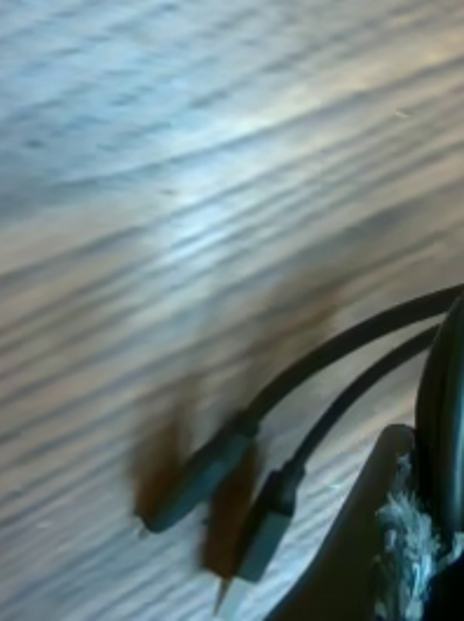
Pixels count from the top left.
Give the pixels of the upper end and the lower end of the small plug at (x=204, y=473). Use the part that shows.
(x=253, y=420) and (x=151, y=531)
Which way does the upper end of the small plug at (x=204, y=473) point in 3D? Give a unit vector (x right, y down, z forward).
(0.69, -0.72, 0.07)
